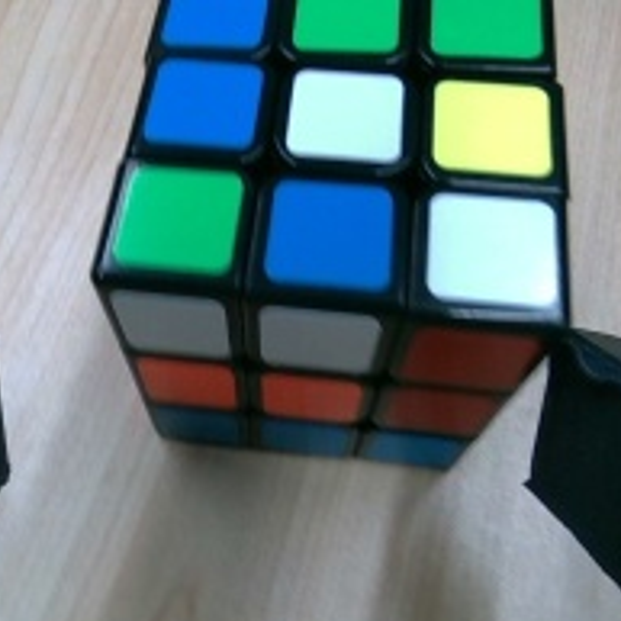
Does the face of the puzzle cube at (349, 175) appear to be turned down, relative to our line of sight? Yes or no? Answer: no
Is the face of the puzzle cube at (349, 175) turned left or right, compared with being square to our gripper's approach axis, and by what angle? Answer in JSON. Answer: {"direction": "left", "degrees": 4}
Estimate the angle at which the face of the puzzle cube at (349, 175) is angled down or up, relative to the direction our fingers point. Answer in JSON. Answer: {"direction": "up", "degrees": 35}
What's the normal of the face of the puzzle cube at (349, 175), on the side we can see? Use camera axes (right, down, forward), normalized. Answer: [0.06, -0.40, -0.91]
